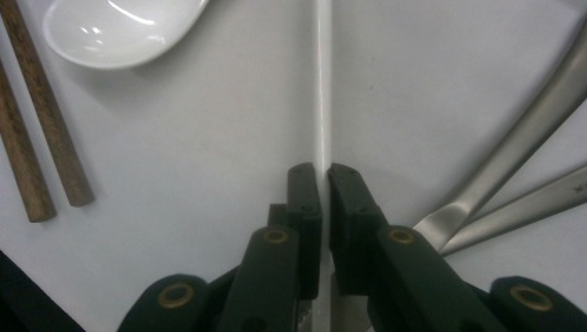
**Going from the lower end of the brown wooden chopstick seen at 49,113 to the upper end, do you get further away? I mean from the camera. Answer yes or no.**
yes

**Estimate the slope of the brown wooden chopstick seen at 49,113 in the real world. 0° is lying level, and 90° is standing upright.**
1 deg

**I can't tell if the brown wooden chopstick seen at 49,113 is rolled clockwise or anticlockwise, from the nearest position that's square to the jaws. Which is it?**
anticlockwise

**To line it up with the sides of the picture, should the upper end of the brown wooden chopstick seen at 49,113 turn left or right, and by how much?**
turn it right by 21 deg

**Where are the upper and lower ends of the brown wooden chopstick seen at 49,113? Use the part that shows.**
5,0 and 82,205

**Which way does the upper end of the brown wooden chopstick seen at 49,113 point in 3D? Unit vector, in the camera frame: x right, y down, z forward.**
(-0.45, -0.88, 0.17)

